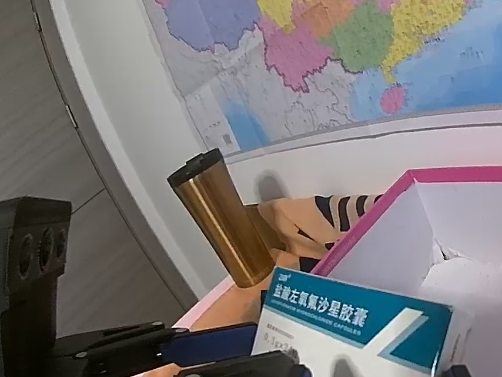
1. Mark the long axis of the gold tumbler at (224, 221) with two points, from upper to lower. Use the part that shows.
(190, 159) and (260, 282)
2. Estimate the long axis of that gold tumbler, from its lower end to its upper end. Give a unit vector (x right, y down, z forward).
x=-0.45, y=-0.86, z=-0.25
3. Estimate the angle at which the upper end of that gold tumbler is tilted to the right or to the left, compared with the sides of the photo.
29° left
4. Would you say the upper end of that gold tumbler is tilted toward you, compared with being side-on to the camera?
yes
